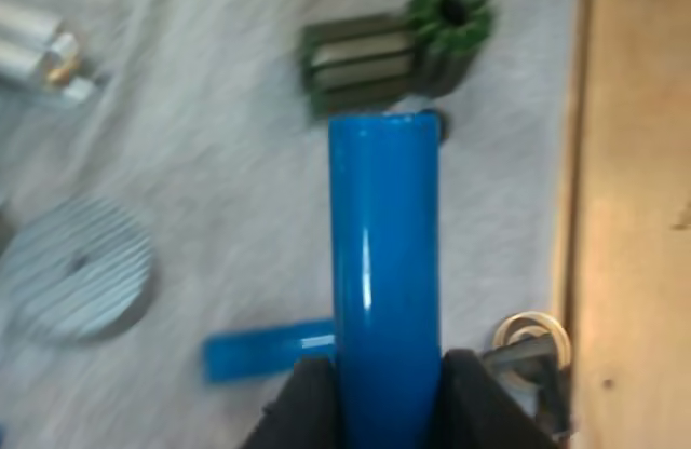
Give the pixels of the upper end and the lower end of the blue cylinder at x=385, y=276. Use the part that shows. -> x=380, y=114 and x=390, y=448
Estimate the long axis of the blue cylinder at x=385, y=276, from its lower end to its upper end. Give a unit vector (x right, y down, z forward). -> [-0.03, -0.99, -0.14]
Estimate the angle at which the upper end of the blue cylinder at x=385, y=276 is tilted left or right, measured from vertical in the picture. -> 2 degrees left
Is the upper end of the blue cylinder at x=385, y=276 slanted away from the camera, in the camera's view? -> No
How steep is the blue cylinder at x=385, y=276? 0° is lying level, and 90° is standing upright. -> 24 degrees
